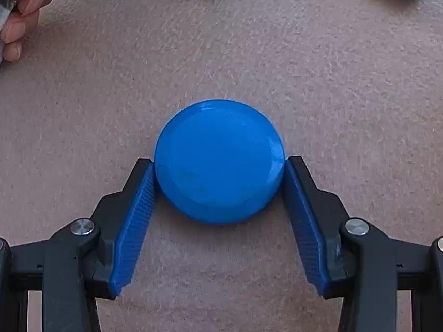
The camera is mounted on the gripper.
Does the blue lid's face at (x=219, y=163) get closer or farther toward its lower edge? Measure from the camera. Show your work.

Normal (right, down, forward): [0.00, -0.16, -0.99]
Result: Closer.

